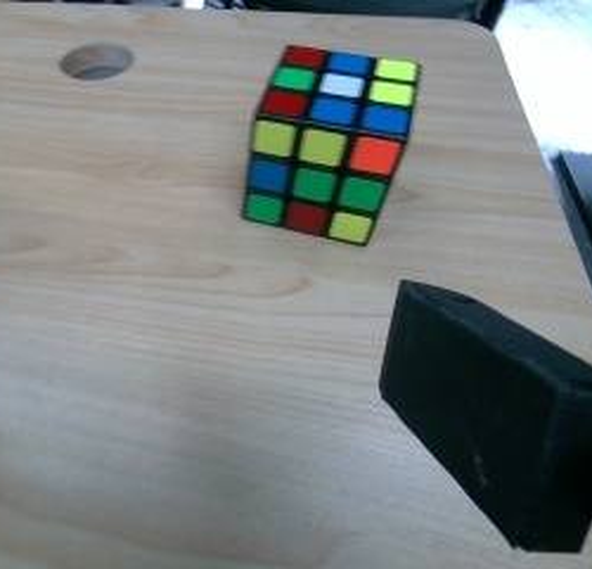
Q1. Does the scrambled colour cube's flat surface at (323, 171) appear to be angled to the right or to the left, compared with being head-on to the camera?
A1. to the left

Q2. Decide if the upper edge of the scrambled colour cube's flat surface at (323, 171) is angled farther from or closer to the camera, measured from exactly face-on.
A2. closer to the camera

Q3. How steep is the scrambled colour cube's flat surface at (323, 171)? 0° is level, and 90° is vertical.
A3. 90 degrees

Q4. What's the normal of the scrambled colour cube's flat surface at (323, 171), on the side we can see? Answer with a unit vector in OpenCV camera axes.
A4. x=-0.20, y=0.73, z=-0.65

